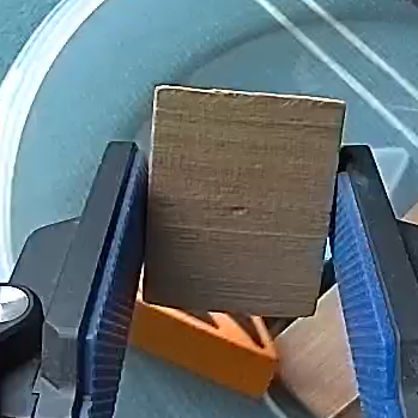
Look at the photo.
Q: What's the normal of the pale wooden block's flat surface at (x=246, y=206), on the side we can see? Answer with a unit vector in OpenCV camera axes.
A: (-0.05, 0.39, -0.92)
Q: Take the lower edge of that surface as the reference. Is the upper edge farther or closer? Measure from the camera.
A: Closer
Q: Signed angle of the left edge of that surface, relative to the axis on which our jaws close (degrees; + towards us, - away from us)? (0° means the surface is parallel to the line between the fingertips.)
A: -2
